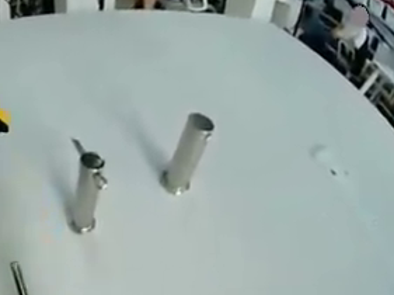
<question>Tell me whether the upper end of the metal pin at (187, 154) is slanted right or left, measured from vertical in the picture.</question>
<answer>Right.</answer>
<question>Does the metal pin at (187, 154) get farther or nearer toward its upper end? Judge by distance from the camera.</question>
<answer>Nearer.</answer>
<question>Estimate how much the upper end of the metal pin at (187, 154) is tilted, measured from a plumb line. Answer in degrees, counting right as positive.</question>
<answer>0</answer>
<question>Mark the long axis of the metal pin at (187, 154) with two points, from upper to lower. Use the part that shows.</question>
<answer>(203, 116) and (170, 192)</answer>
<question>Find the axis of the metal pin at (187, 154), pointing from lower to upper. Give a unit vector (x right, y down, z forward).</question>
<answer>x=0.35, y=-0.73, z=-0.58</answer>
